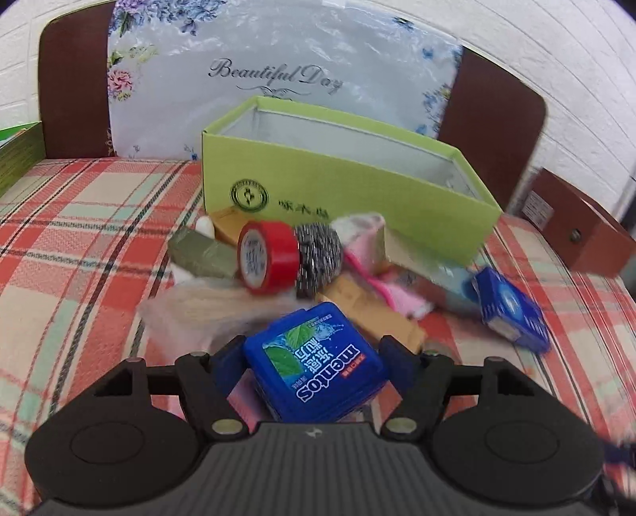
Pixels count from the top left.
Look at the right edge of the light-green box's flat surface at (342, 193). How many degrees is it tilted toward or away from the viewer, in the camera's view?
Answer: 3° toward the viewer
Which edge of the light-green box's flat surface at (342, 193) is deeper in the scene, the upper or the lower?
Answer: the lower edge
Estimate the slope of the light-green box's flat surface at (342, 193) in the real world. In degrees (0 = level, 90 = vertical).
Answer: 90°
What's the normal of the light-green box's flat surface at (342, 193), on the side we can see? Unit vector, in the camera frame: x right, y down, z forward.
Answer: x=-0.11, y=0.66, z=-0.74
